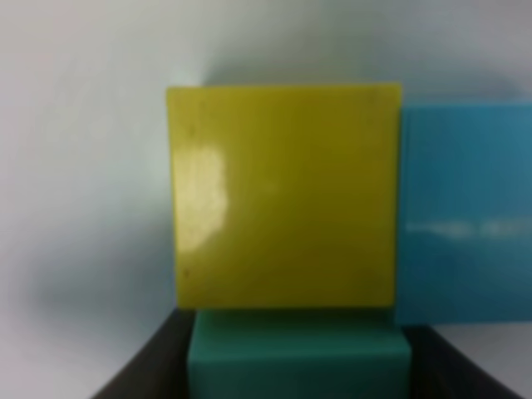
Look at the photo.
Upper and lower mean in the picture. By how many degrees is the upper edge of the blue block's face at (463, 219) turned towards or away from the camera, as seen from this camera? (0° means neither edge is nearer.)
Towards by 13°.
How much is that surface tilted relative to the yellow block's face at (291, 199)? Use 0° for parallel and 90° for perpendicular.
1°.
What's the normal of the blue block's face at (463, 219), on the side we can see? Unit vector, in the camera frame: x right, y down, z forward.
x=-0.02, y=0.17, z=-0.98
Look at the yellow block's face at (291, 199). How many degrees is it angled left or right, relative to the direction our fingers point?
Left by 2°.
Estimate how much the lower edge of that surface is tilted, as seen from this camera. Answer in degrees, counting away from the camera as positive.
10
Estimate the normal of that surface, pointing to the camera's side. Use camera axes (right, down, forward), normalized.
x=-0.01, y=0.17, z=-0.99
